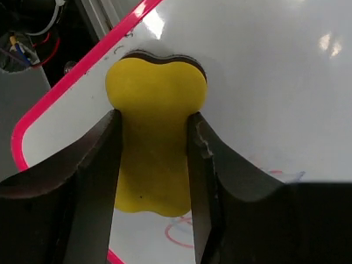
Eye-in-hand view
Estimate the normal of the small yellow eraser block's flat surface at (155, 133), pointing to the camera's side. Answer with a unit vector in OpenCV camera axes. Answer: (-0.02, 0.42, -0.91)
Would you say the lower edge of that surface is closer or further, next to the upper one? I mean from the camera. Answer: further
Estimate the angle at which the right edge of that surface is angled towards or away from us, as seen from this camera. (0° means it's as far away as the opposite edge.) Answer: towards by 5°
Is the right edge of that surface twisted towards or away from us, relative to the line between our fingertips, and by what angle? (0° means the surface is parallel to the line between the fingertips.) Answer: towards by 2°
